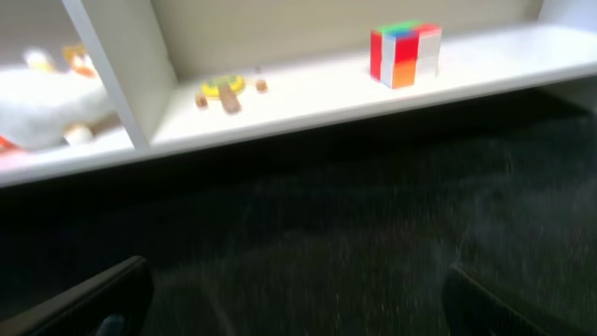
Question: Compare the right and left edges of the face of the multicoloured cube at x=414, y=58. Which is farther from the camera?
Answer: Right

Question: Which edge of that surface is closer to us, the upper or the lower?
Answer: Upper

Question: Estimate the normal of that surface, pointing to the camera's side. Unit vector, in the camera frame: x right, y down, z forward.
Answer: [0.21, 0.56, -0.80]

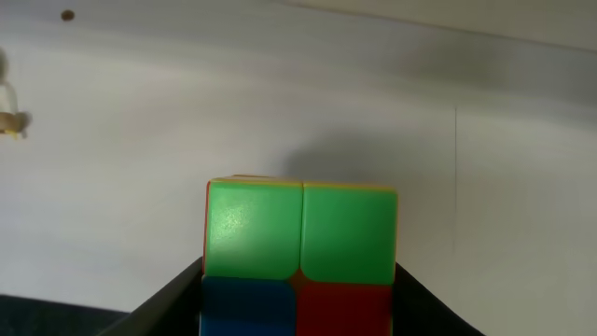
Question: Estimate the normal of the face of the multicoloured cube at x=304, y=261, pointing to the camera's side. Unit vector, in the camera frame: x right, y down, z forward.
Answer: [-0.01, -0.06, -1.00]

